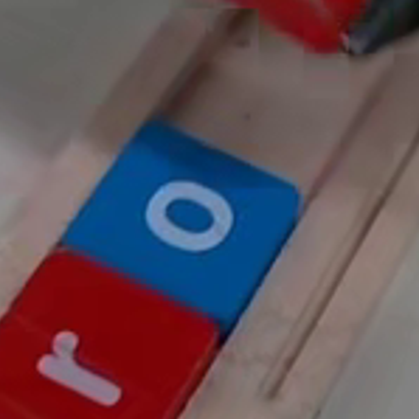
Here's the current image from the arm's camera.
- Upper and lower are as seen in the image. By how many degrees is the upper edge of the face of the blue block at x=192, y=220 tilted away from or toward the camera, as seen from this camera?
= 39 degrees away.
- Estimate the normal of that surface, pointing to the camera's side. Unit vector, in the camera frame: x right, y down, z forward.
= [0.12, -0.63, -0.77]
